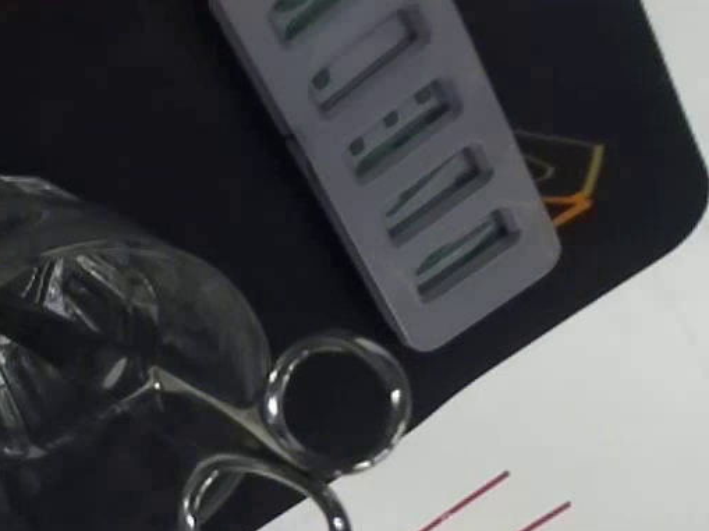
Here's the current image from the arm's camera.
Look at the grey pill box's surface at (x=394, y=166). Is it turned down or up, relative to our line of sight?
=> Down
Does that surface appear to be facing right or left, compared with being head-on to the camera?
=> Right
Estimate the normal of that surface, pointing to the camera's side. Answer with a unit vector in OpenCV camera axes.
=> [0.46, 0.30, -0.84]
